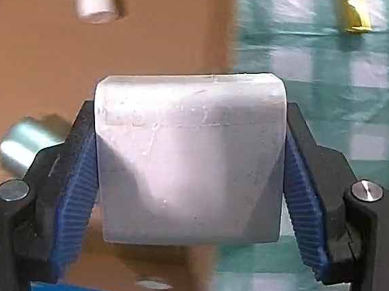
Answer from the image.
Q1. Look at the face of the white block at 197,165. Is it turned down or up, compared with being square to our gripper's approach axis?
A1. up

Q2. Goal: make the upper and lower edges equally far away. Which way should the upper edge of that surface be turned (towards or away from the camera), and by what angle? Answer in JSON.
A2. {"turn": "away", "degrees": 18}

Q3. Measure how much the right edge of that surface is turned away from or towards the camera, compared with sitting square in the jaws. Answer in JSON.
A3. {"direction": "none", "degrees": 0}

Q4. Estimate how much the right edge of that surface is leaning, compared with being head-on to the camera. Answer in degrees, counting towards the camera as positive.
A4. -3

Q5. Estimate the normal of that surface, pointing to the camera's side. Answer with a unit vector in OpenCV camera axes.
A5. [0.04, 0.26, -0.96]

